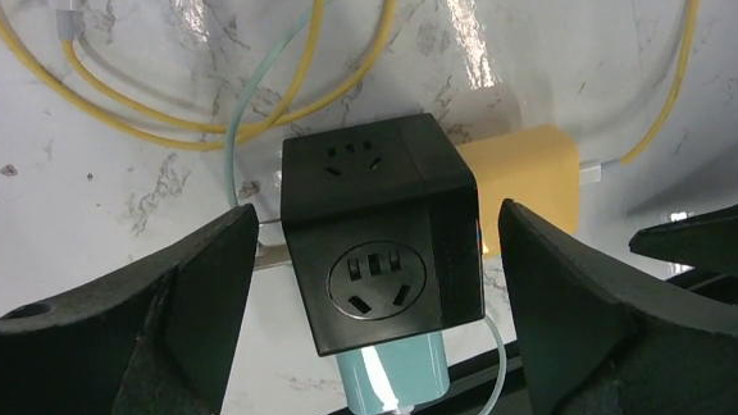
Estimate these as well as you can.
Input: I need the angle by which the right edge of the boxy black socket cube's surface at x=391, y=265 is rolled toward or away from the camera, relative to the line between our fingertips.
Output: 9° away from the camera
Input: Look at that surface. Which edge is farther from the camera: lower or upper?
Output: The lower edge
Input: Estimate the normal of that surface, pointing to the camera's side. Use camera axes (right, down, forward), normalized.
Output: (0.13, 0.50, -0.86)
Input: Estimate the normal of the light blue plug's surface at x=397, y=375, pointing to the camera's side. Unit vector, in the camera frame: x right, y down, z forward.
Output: (0.14, 0.49, -0.86)
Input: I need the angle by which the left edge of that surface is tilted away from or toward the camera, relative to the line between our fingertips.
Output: 9° toward the camera
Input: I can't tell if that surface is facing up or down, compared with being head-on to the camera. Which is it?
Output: Down
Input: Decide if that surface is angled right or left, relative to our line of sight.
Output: Right
